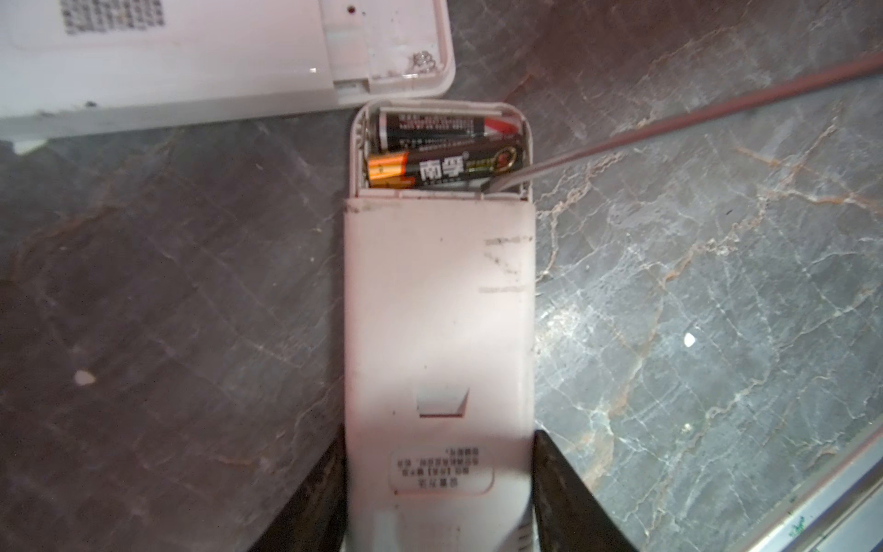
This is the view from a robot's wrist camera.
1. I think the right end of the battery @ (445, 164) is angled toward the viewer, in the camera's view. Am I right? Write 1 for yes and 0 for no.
0
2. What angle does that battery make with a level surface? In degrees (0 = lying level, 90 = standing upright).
4 degrees.
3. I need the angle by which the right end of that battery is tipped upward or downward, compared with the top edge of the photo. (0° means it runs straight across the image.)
9 degrees upward.
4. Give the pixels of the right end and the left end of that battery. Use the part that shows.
(524, 152) and (367, 176)
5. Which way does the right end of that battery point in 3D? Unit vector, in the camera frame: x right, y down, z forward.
(0.98, -0.16, 0.08)
